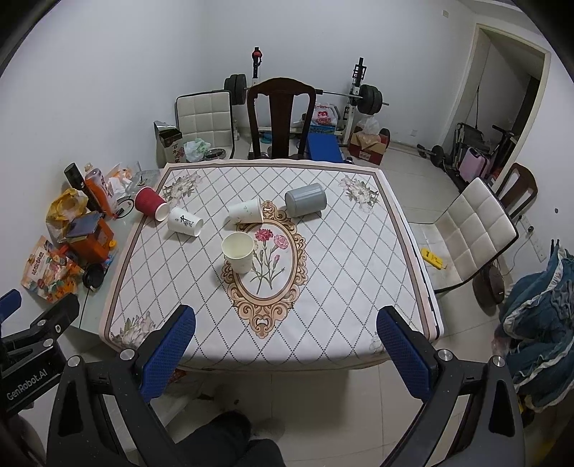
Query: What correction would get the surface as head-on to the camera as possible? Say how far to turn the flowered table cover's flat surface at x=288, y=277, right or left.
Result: turn it left by 4 degrees
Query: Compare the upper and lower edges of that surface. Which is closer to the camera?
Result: lower
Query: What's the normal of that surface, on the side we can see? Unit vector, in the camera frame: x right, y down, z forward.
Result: x=0.06, y=-0.62, z=-0.78
